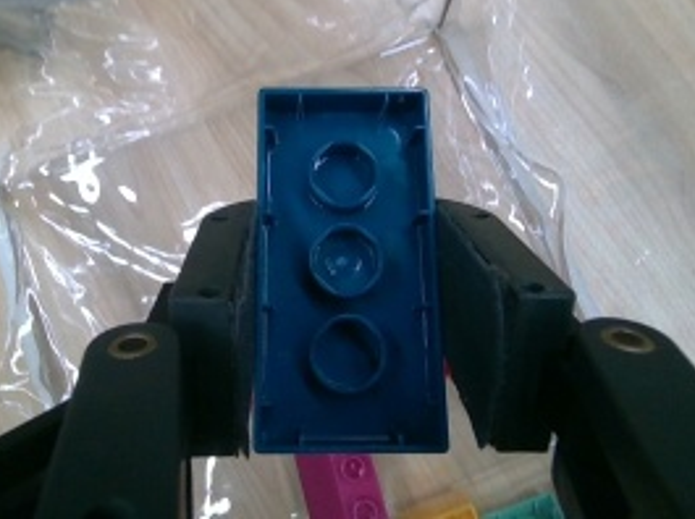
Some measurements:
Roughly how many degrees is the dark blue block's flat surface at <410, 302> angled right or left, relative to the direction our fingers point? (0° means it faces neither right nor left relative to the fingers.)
Left by 2°
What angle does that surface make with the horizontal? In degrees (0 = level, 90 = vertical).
5°
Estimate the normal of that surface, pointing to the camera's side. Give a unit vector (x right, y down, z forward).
(0.06, -0.16, -0.99)
